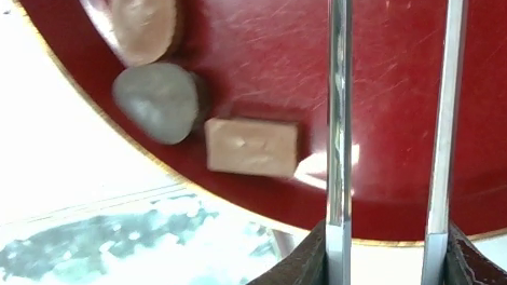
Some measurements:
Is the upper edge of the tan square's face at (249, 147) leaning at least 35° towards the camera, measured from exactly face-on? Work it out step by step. Normal (right, down, forward): (-0.32, 0.21, -0.92)
Result: no
